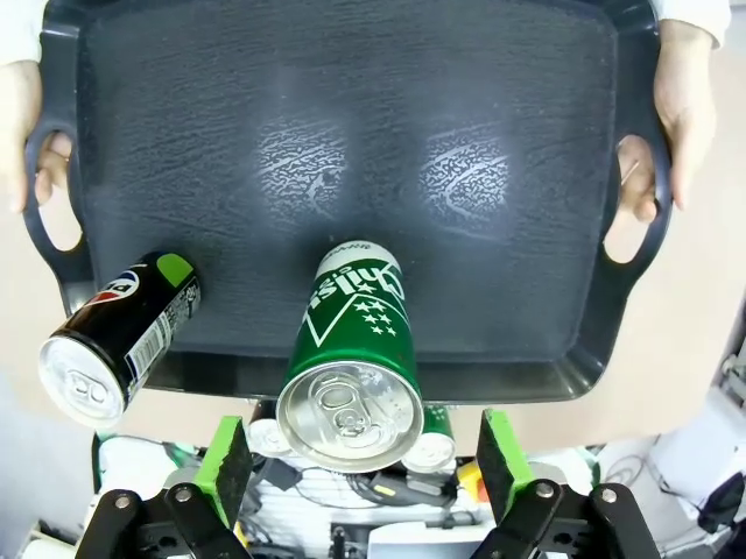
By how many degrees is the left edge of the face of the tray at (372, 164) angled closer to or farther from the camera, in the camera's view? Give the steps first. Normal (right, down, forward): x=0.01, y=0.39, z=-0.92
Result: 1 deg closer
